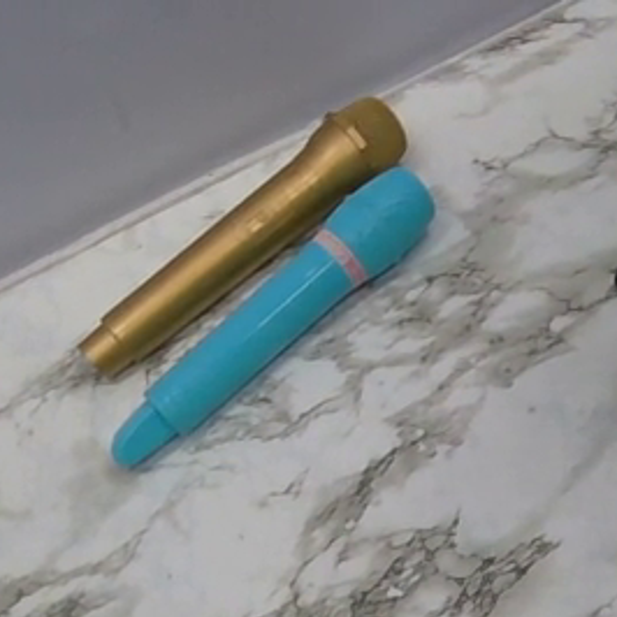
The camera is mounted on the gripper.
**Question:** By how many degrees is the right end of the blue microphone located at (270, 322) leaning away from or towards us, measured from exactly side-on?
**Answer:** 6 degrees away from us

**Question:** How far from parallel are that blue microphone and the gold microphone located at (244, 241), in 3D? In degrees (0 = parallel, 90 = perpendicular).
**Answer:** 3 degrees

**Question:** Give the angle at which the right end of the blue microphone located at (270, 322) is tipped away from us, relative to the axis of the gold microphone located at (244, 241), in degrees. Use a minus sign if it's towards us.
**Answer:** 3

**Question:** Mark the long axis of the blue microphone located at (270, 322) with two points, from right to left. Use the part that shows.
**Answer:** (426, 187) and (114, 459)

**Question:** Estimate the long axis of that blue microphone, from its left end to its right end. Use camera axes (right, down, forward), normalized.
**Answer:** x=0.75, y=-0.65, z=0.14

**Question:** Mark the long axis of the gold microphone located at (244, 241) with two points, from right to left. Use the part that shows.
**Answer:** (395, 116) and (94, 366)

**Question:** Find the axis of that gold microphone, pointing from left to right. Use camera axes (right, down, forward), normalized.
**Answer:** x=0.76, y=-0.64, z=0.10

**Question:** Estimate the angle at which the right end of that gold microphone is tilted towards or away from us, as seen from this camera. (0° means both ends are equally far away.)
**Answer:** 6 degrees away from us

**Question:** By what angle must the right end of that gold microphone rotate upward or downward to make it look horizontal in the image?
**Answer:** turn it 40 degrees downward

